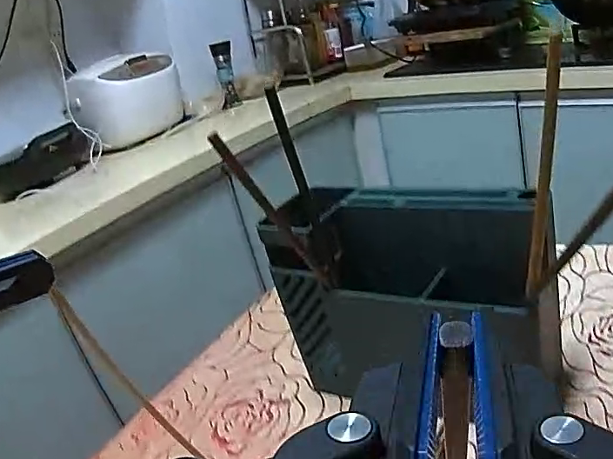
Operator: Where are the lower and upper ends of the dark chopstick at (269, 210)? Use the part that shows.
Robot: (331, 286) and (210, 132)
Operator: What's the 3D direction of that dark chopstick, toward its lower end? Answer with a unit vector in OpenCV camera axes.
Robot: [0.53, 0.68, 0.51]
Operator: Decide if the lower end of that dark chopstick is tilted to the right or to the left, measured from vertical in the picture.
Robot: to the right
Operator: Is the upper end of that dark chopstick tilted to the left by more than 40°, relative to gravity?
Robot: no
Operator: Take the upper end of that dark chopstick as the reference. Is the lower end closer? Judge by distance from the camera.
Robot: no
